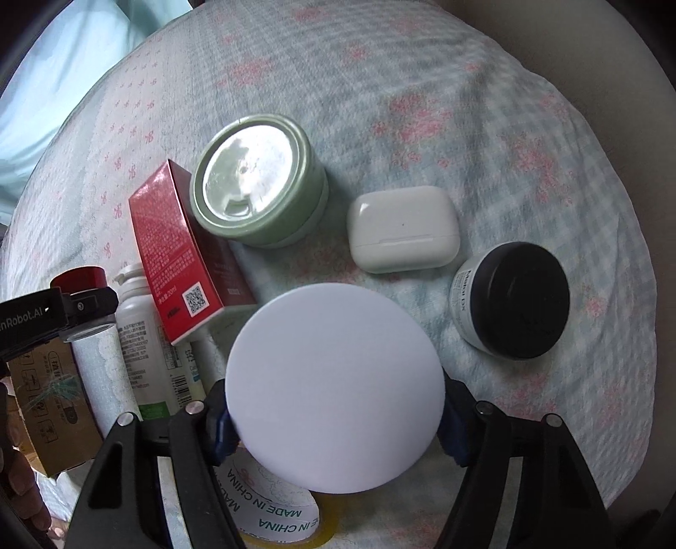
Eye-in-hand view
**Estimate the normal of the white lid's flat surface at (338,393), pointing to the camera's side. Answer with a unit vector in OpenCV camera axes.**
(-0.03, -0.26, -0.97)

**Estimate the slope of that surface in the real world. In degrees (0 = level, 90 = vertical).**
10 degrees.

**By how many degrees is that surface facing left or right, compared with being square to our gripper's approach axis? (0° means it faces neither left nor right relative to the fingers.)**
2 degrees left.

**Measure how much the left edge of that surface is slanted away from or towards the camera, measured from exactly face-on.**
2 degrees away.

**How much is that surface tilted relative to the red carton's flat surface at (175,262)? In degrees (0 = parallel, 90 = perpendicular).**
11 degrees.

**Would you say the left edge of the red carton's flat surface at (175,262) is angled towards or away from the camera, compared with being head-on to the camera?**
Away.

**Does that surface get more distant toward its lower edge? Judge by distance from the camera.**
No.

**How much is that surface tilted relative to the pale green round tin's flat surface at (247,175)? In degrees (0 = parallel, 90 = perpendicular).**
5 degrees.

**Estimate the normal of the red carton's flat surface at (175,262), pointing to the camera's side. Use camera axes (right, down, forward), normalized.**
(-0.10, -0.08, -0.99)

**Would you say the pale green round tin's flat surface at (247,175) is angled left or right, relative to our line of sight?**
Left.

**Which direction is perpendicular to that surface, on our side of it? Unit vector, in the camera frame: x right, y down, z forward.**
(-0.18, -0.05, -0.98)

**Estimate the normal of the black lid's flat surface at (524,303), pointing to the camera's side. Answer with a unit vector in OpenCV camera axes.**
(-0.20, -0.04, -0.98)

